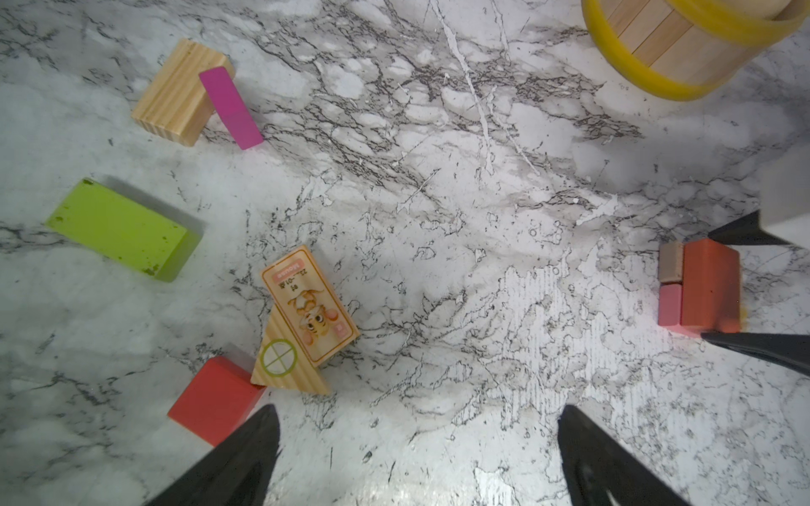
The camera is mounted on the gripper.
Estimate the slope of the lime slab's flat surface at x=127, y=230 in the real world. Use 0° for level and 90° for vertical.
1 deg
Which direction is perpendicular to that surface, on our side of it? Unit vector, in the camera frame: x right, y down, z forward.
(0.13, -0.23, -0.96)
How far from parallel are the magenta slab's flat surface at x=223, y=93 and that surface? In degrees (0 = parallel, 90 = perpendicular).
1 deg
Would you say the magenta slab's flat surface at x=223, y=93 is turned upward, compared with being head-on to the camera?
Yes
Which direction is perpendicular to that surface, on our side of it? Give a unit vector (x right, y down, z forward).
(0.12, -0.22, -0.97)
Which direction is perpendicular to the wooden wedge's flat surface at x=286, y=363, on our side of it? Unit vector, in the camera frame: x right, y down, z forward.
(0.14, -0.24, -0.96)
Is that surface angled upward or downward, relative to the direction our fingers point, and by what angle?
39 deg up
